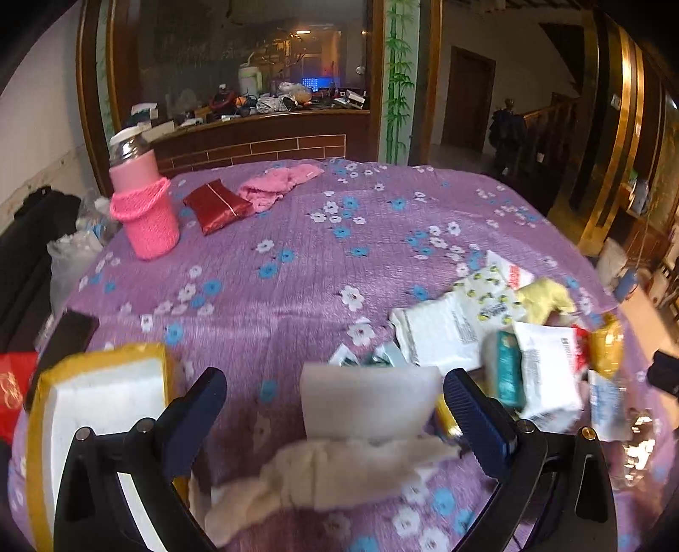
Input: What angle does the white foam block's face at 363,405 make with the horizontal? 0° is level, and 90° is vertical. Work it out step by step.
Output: Normal (right, down, forward): [0.04, 0.18, -0.98]
Up: [0.03, -0.74, -0.67]
Result: 59 degrees
